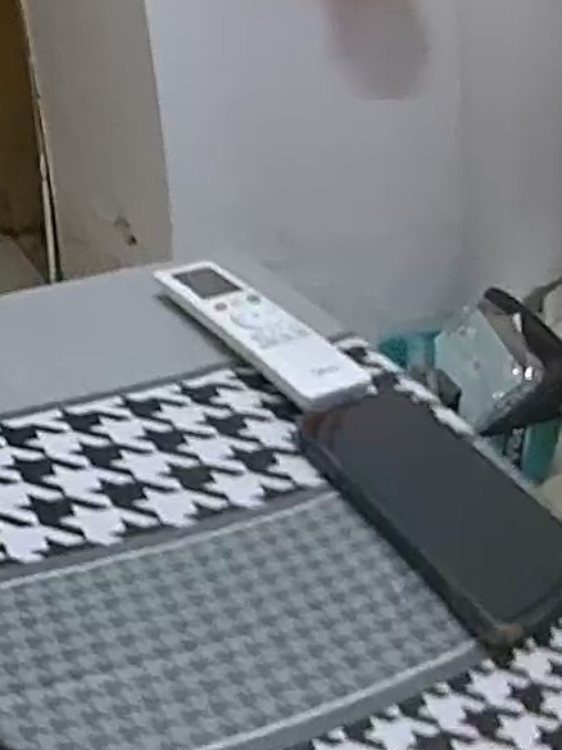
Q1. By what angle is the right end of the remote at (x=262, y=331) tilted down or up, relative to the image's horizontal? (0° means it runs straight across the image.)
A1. 37° down

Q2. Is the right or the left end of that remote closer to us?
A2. the right end

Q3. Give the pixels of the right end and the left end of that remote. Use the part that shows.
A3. (x=357, y=406) and (x=162, y=261)

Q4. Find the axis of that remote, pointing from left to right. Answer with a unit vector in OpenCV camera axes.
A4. [0.57, 0.43, -0.69]

